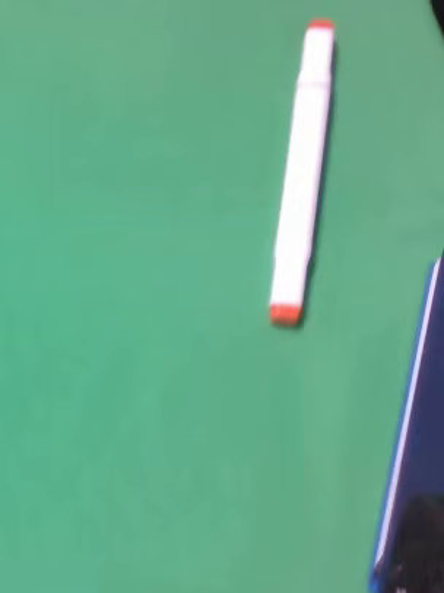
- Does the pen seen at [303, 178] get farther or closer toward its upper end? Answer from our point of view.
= Farther
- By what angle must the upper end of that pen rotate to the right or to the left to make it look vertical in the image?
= Turn it left by 8 deg
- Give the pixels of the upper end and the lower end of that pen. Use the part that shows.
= [325, 19] and [283, 325]
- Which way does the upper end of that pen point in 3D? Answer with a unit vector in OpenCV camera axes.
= [0.13, -0.93, 0.34]
